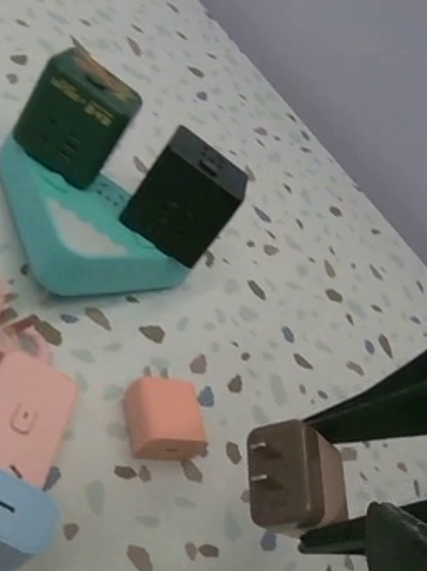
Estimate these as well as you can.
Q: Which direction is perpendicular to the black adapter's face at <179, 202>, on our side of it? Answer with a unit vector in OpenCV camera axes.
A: [-0.10, 0.45, -0.89]
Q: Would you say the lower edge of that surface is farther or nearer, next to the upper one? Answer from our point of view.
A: Farther
